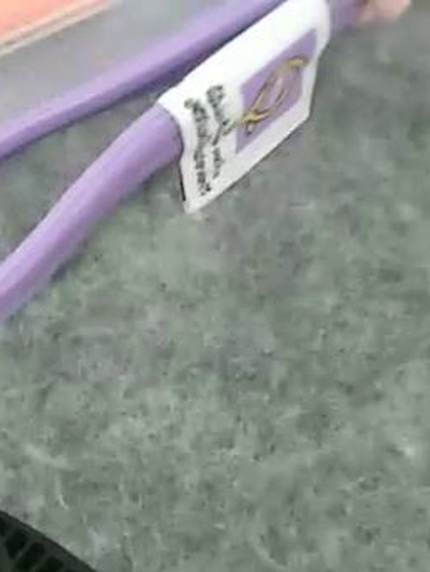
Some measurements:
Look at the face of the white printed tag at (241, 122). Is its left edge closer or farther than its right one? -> Closer.
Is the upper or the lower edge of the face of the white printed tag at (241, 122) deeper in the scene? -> Lower.
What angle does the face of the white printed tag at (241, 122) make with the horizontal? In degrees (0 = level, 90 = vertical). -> 58 deg.
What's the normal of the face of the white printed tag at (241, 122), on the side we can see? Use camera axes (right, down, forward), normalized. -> (0.66, 0.51, -0.55)
